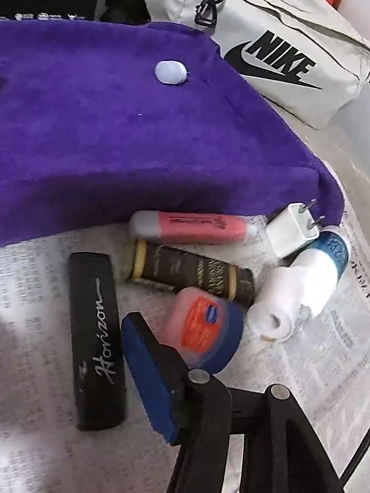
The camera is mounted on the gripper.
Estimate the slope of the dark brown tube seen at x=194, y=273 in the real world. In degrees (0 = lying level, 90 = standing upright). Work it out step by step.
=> Ends: right x=257, y=289; left x=131, y=257
Axis, left to right (right, down, forward): (0.89, 0.24, 0.38)
Up: (0.46, -0.45, -0.76)
Result: 1°
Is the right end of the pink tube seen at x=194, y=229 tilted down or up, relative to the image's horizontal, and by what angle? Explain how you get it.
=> Ends: right x=257, y=232; left x=129, y=227
Result: down by 2°
